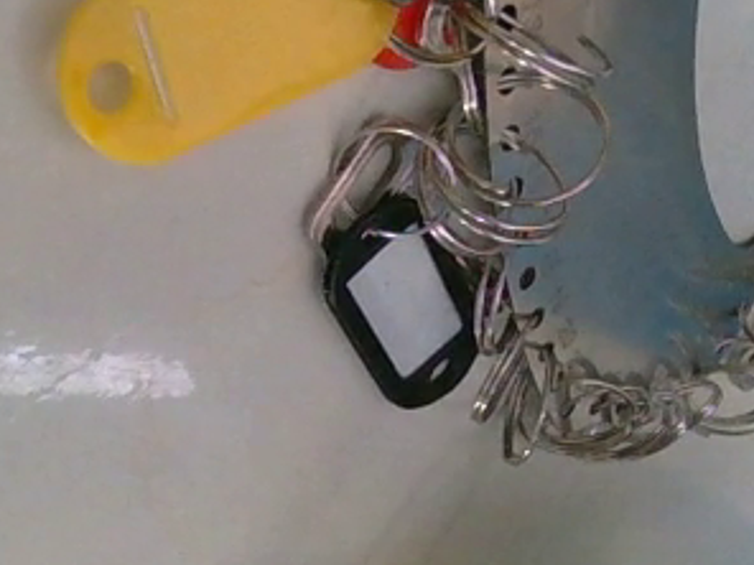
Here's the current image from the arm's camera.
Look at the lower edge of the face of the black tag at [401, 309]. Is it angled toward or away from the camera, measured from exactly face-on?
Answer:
away from the camera
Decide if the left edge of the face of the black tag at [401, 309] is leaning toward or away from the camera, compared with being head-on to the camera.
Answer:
toward the camera
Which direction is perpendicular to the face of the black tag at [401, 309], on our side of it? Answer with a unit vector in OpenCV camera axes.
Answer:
x=0.60, y=0.47, z=-0.65
